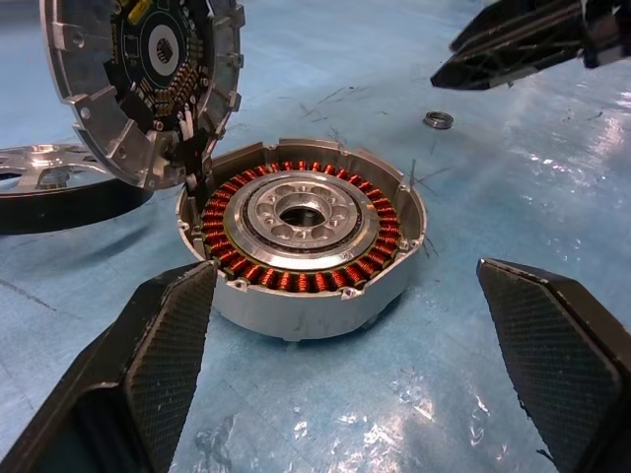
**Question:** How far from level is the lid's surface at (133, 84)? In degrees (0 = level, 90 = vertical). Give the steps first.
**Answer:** Normal (right, down, forward): (0.89, 0.28, -0.36)
Up: (0.06, -0.74, -0.67)
Result: 85 deg

